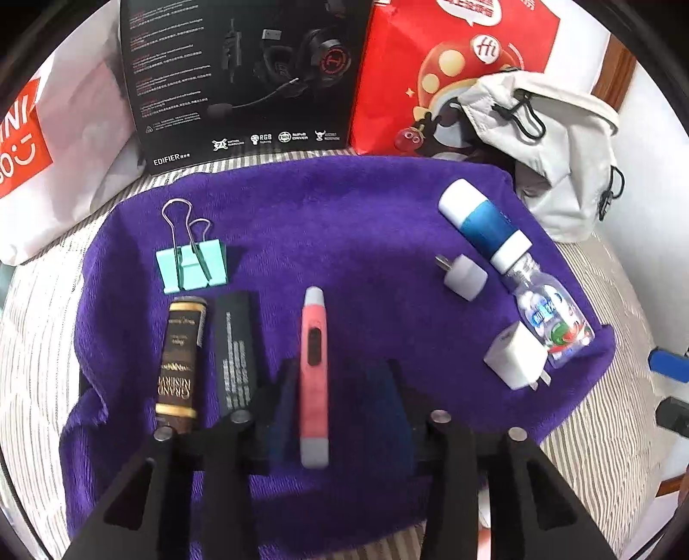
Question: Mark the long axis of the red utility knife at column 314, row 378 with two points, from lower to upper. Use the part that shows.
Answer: column 316, row 468 and column 314, row 286

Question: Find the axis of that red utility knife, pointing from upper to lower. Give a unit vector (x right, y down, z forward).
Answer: [0.05, 0.83, -0.56]

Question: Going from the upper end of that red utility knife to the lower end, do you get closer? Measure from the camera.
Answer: yes

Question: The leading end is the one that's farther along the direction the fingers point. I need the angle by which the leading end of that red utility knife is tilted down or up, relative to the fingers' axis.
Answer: 45° up

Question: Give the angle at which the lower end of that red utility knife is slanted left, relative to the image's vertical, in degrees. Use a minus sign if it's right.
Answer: -1

